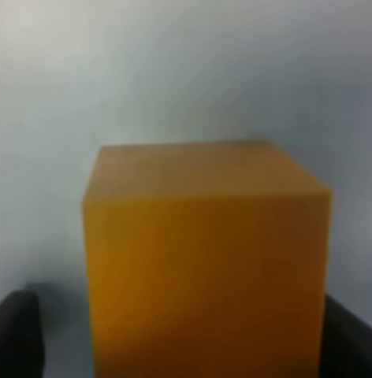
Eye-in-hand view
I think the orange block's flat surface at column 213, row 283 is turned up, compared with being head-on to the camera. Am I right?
Nope.
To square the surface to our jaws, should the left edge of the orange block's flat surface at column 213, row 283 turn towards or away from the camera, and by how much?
0°.
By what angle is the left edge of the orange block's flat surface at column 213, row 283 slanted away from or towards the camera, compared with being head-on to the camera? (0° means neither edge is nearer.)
Towards the camera by 11°.
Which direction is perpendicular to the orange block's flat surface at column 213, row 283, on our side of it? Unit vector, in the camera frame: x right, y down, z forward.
x=0.12, y=0.29, z=-0.95
